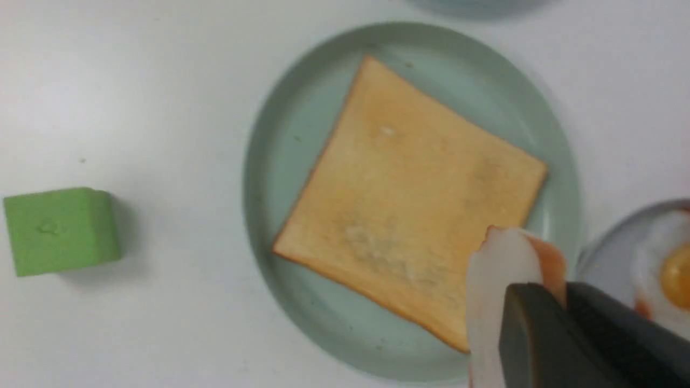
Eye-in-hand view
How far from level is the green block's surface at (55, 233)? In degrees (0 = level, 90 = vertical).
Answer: 1°
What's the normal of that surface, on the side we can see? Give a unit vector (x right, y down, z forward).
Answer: x=0.16, y=-0.10, z=-0.98
